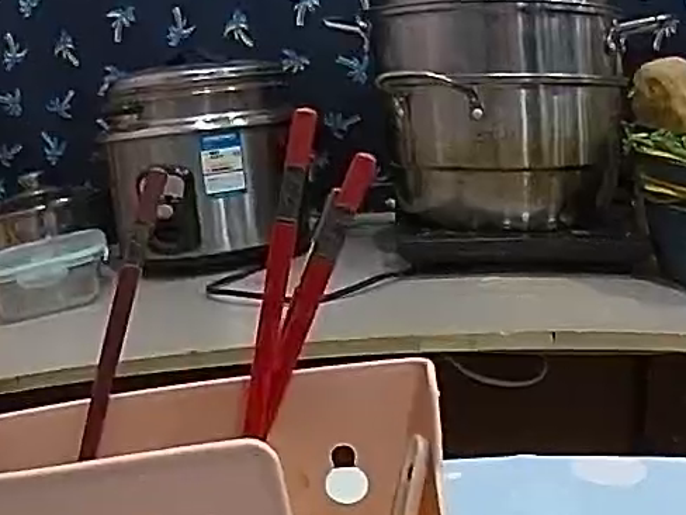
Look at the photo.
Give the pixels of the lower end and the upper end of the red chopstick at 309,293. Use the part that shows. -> 258,436 and 362,152
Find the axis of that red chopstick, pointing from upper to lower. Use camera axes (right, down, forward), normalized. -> (-0.34, 0.94, -0.08)
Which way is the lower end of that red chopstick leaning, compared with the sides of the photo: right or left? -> Left.
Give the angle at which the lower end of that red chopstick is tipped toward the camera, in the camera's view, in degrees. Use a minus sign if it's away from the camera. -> 2
